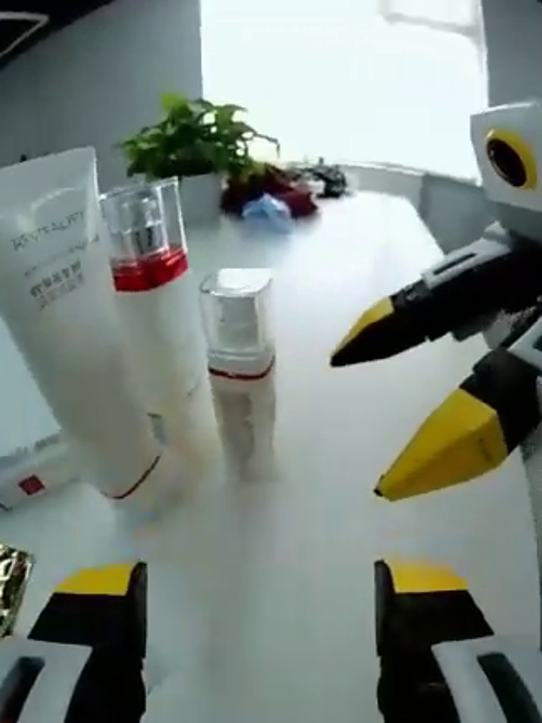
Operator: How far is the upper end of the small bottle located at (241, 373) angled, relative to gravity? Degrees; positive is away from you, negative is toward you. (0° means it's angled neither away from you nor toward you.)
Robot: 5
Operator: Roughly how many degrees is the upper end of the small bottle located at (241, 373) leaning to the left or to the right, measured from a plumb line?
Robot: left by 2 degrees
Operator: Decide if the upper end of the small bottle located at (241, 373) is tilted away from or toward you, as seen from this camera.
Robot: toward
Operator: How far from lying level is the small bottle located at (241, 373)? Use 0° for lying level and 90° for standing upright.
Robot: 84 degrees
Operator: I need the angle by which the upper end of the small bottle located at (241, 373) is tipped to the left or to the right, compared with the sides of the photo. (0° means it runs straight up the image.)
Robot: left by 6 degrees
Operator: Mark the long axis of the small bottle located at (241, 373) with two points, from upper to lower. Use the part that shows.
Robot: (230, 268) and (253, 478)
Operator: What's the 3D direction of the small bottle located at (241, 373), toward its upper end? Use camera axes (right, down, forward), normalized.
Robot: [-0.05, -0.88, -0.48]
